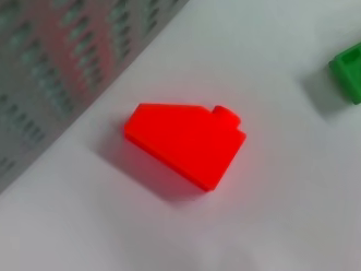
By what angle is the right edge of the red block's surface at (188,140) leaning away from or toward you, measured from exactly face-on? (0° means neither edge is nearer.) Away by 6°
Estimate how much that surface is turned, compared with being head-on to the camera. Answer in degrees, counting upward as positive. 4
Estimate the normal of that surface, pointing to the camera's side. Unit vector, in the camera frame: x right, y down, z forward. x=0.09, y=-0.08, z=-0.99
